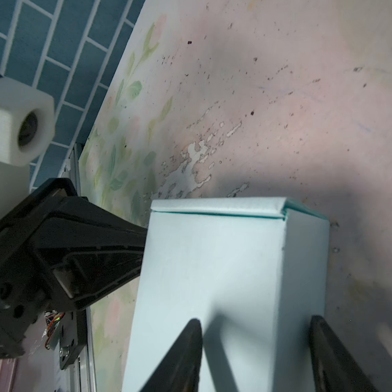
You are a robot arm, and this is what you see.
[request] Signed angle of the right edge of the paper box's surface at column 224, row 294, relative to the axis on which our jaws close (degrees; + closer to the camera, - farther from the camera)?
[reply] 39
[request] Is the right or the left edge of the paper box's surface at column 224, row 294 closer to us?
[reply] Right
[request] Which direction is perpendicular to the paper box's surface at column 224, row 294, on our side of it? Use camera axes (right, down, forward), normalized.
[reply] (-0.79, -0.21, -0.58)
